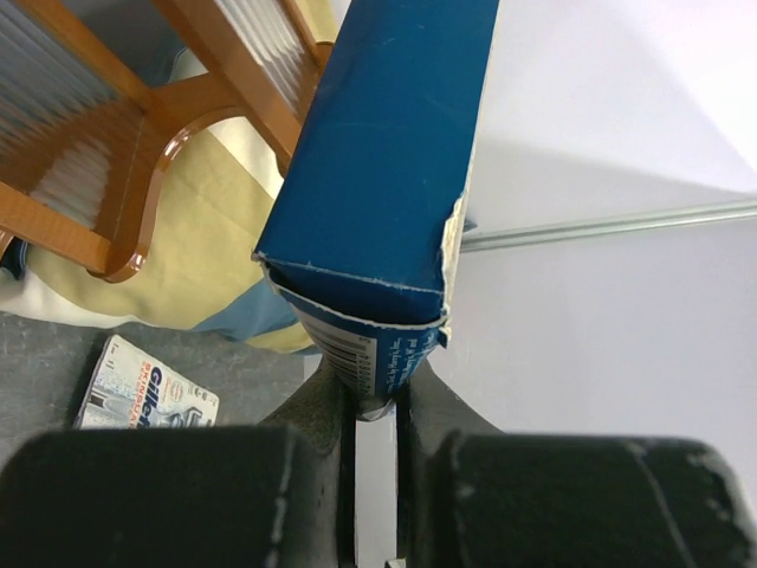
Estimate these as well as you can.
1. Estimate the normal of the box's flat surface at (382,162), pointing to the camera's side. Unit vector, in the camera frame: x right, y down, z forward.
[-0.03, -0.43, -0.90]
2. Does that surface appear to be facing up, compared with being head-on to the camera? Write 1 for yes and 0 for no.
1
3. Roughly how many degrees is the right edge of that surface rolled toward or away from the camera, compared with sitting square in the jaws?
toward by 1 deg
